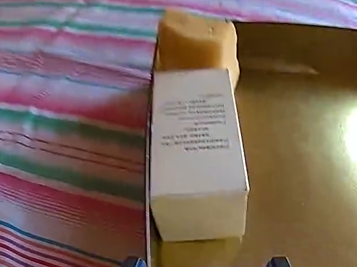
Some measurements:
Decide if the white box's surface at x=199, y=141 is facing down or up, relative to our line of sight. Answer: up
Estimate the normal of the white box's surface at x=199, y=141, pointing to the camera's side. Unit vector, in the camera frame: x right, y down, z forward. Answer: (-0.04, -0.64, -0.77)
